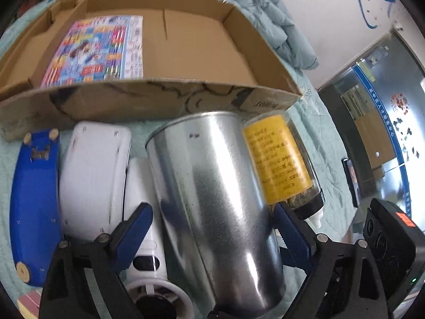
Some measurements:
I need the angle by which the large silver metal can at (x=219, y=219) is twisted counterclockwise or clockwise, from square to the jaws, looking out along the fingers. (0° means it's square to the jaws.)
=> CCW by 22 degrees
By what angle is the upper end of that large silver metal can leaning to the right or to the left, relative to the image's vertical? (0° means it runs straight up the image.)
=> Left by 20 degrees
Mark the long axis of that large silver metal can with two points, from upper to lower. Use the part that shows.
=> (x=185, y=116) and (x=257, y=316)
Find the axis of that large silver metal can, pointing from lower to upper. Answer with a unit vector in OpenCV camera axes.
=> [-0.32, -0.92, 0.23]
